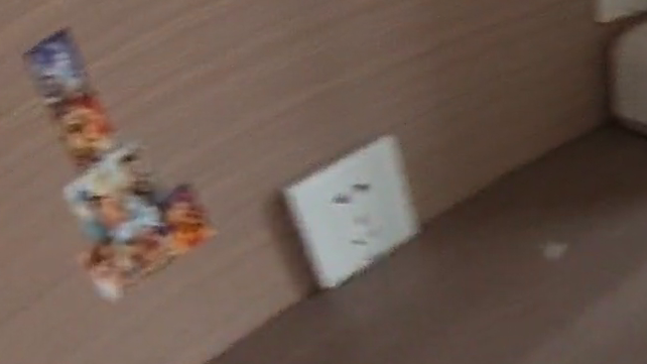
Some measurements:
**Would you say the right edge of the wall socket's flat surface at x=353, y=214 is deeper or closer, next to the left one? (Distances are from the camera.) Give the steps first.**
Normal (right, down, forward): (0.42, 0.26, -0.87)
Result: deeper

